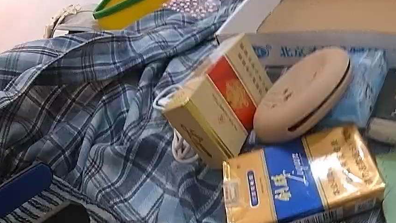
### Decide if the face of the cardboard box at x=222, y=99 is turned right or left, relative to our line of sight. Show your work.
Normal (right, down, forward): (0.65, -0.21, -0.73)
Result: right

